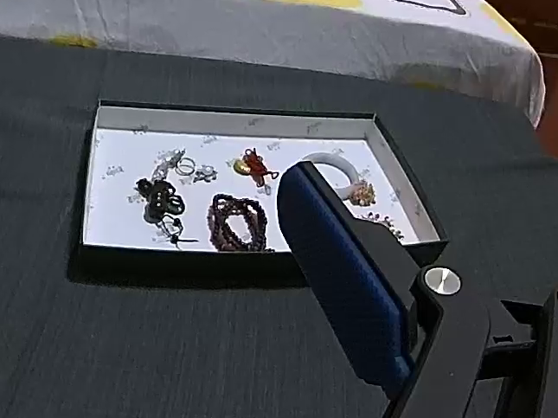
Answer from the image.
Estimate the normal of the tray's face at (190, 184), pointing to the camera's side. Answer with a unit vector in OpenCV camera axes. (0.25, -0.72, -0.65)
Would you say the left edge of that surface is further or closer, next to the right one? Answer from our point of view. closer
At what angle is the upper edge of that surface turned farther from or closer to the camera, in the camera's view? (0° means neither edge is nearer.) farther by 49°
